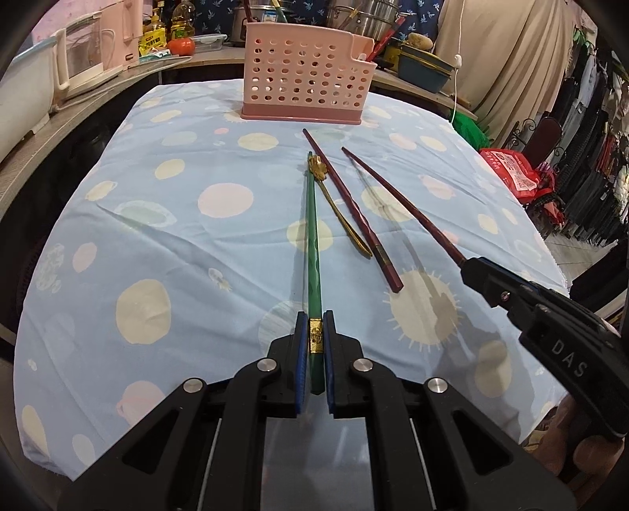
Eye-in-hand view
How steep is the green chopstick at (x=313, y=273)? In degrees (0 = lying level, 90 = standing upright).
8°.
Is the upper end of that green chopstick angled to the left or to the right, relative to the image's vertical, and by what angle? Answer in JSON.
{"direction": "left", "degrees": 2}
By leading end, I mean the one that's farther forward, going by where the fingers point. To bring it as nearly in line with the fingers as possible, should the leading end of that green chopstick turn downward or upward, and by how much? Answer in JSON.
{"turn": "down", "degrees": 32}
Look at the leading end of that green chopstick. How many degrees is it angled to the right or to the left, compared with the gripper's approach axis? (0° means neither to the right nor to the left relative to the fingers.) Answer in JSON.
{"direction": "left", "degrees": 2}
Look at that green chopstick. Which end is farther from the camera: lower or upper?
Upper.
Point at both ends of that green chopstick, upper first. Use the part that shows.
(x=309, y=151) and (x=318, y=394)
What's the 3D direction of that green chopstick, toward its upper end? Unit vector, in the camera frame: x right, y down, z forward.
[-0.03, -0.73, 0.68]
